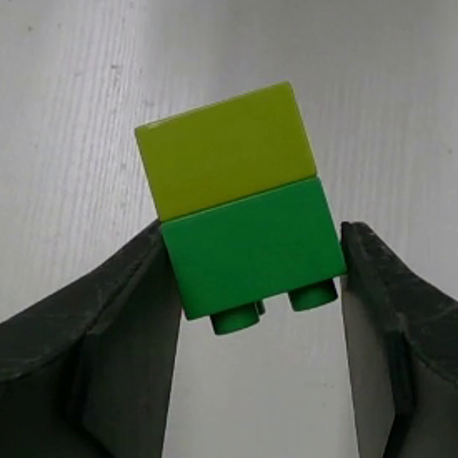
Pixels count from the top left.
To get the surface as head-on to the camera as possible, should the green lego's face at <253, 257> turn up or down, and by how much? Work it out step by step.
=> Normal (right, down, forward): [-0.09, 0.02, -1.00]
Result: turn it 4° up
